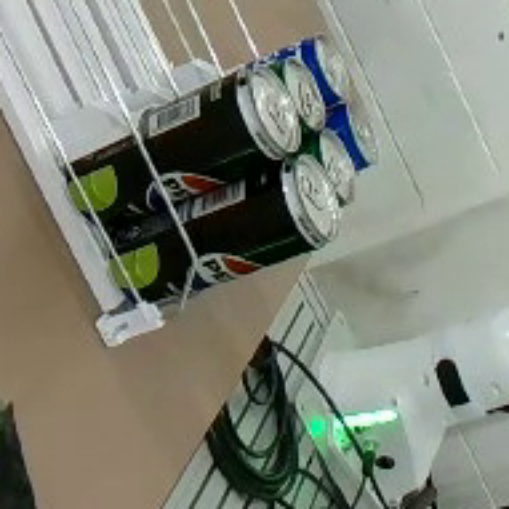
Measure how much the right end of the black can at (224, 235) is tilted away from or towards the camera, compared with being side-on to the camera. towards by 26 deg
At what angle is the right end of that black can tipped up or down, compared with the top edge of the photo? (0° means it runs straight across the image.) up by 20 deg
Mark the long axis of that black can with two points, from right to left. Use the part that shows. (336, 194) and (112, 276)
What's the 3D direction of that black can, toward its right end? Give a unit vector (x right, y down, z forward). [0.86, -0.31, -0.40]
